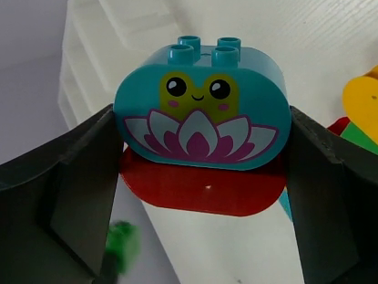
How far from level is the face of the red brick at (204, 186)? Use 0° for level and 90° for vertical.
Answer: 47°
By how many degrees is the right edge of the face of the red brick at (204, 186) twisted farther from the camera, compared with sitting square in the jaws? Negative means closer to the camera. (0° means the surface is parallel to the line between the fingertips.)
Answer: -8
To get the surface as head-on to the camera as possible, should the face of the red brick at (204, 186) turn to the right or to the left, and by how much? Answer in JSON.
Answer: {"turn": "right", "degrees": 10}
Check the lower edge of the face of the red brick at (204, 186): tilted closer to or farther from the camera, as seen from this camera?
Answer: farther
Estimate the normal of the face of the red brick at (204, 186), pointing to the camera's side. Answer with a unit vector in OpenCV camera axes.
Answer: x=-0.19, y=0.36, z=-0.91
